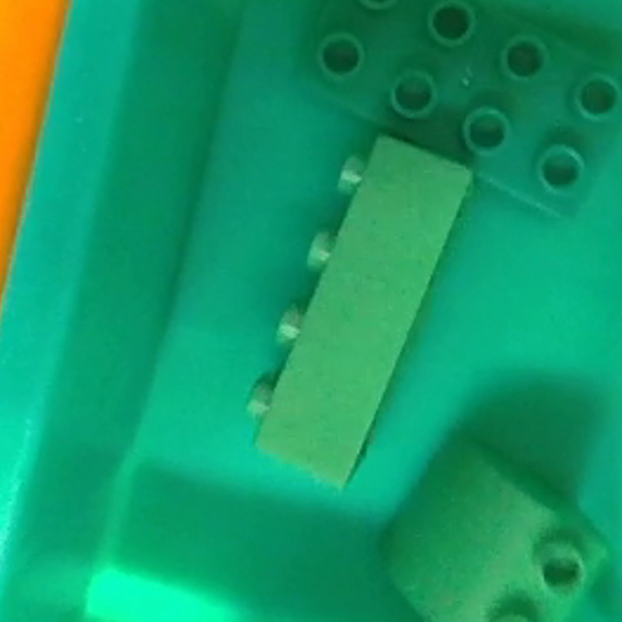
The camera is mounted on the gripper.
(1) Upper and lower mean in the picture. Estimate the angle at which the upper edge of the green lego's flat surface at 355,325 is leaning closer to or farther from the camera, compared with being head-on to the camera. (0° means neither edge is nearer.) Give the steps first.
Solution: Normal (right, down, forward): x=-0.10, y=0.09, z=-0.99
Result: 6° closer
